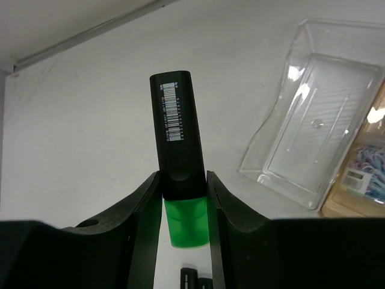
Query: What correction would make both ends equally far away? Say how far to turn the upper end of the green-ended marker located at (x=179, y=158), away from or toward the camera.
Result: turn it away from the camera by 4 degrees
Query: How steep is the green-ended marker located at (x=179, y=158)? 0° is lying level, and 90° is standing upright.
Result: 8 degrees
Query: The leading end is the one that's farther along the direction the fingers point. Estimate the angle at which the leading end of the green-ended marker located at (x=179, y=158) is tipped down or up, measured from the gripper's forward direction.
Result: up by 41 degrees
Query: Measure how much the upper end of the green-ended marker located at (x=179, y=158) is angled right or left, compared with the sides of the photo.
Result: left by 8 degrees
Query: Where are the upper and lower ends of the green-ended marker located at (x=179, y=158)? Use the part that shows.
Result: (x=167, y=72) and (x=192, y=247)
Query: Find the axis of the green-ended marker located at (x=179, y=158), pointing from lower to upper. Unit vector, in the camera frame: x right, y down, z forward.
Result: [-0.14, -0.99, 0.00]
